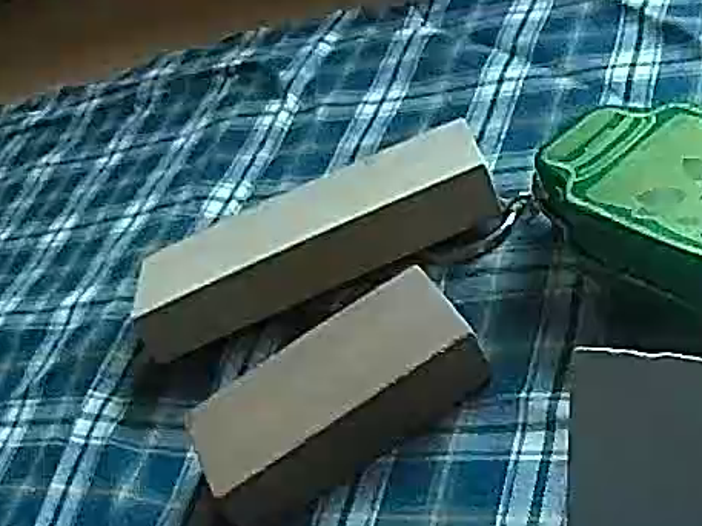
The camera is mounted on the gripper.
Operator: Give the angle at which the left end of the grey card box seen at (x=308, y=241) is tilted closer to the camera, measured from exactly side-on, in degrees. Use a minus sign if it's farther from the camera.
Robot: -9
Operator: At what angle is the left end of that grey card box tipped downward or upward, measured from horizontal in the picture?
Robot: 25° downward.
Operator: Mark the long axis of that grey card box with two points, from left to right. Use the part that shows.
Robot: (x=134, y=325) and (x=486, y=162)
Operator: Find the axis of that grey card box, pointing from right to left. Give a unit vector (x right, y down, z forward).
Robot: x=-0.91, y=0.40, z=0.11
